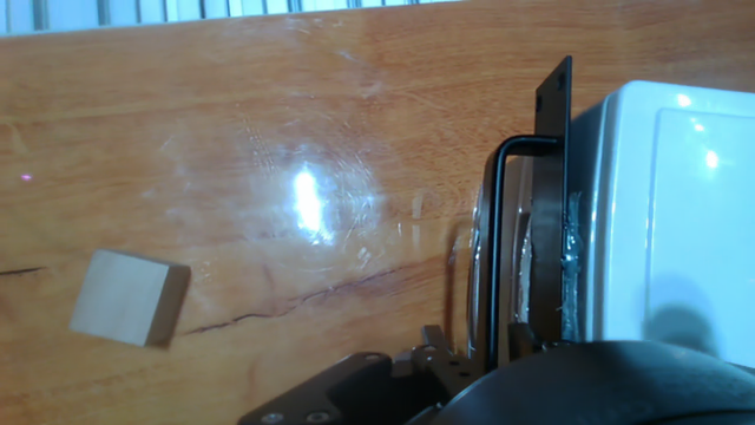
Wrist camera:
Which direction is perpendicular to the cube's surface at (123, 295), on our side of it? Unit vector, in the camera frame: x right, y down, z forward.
(0.06, -0.10, -0.99)
